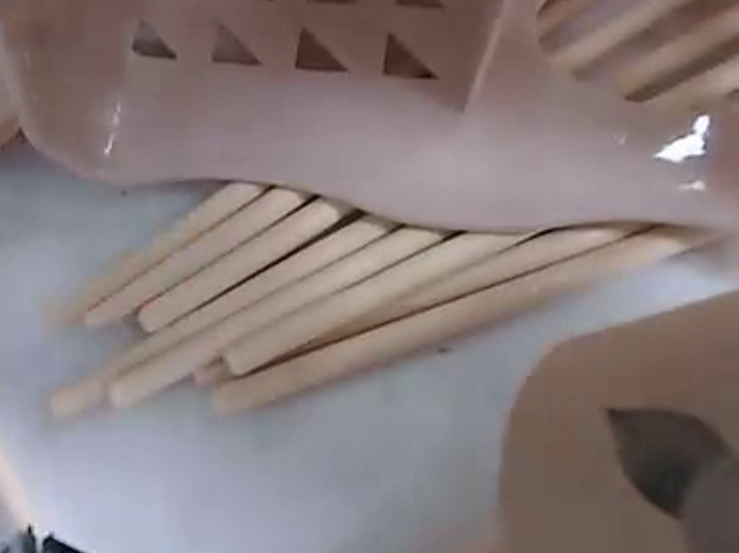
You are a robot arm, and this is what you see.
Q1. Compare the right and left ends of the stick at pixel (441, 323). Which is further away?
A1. Right

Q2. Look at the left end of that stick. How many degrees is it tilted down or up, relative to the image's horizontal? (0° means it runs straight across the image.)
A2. 20 degrees down

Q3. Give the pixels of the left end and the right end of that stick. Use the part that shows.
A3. (215, 407) and (712, 222)

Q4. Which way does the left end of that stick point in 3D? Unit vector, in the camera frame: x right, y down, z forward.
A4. (-0.89, 0.33, -0.32)

